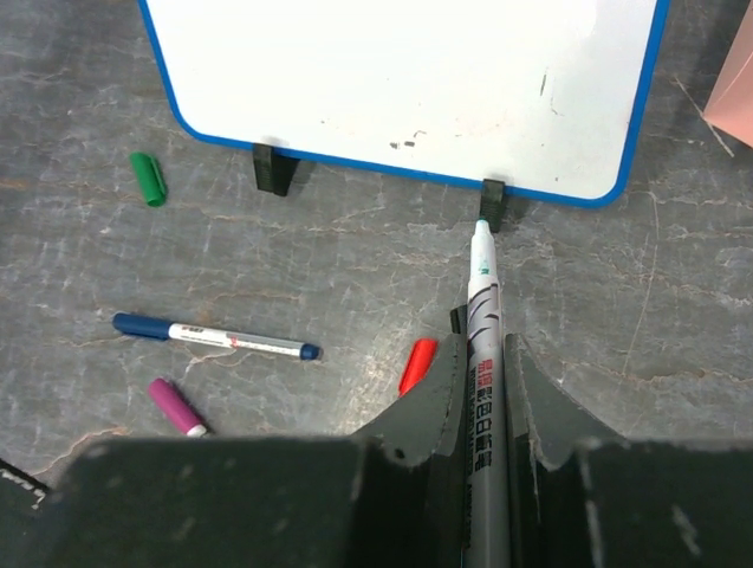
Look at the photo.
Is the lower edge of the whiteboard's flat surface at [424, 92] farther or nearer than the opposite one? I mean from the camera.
Farther.
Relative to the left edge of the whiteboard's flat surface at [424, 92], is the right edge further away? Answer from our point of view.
Nope.
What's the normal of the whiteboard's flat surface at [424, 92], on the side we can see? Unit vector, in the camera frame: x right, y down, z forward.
x=-0.41, y=0.56, z=-0.72
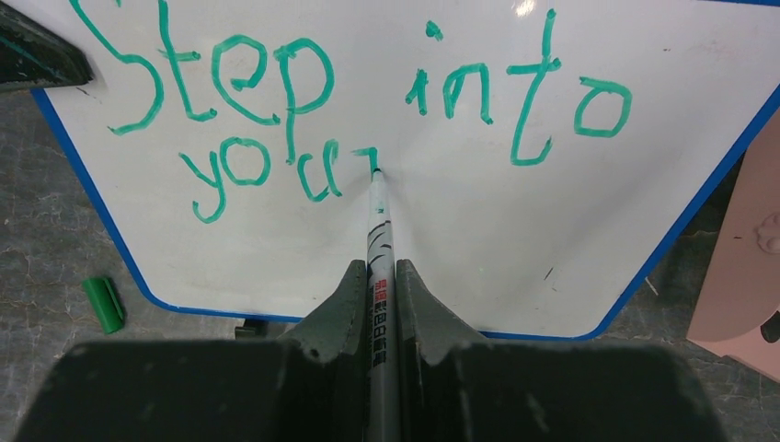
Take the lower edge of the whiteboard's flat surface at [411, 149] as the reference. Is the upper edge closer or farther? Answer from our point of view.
Closer.
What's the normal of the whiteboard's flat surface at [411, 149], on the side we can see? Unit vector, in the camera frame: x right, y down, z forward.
x=-0.05, y=0.66, z=-0.75
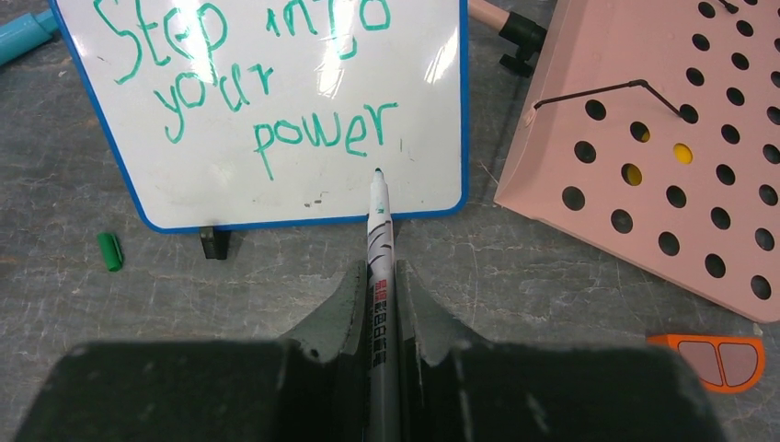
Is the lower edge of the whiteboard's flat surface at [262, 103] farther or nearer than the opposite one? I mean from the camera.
Farther.
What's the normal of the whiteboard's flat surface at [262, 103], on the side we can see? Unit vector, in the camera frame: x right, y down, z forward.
x=-0.04, y=0.46, z=-0.89
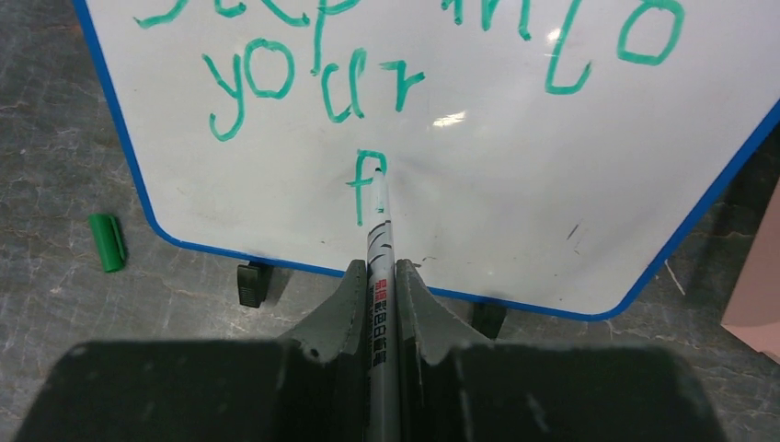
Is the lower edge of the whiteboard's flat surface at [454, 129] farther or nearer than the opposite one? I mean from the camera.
Farther.
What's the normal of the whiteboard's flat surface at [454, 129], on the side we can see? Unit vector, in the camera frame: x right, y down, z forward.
x=-0.14, y=0.59, z=-0.80
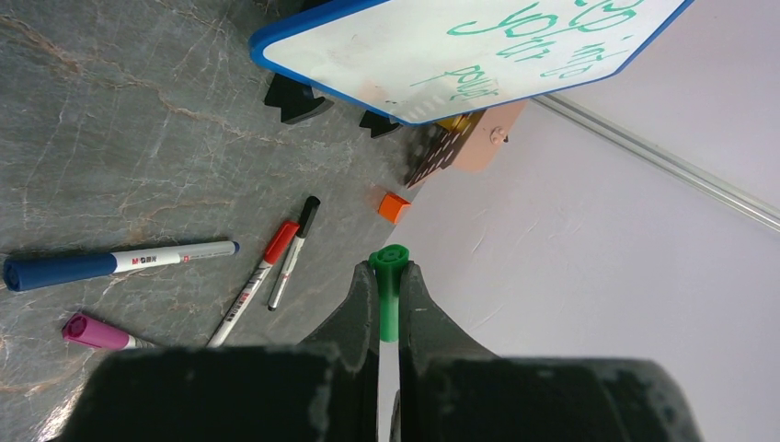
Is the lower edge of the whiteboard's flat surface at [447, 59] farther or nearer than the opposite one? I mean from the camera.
Farther.
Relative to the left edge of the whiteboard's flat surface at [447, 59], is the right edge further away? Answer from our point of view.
Yep.
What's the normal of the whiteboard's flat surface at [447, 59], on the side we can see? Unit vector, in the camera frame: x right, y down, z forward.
x=0.20, y=0.98, z=0.06
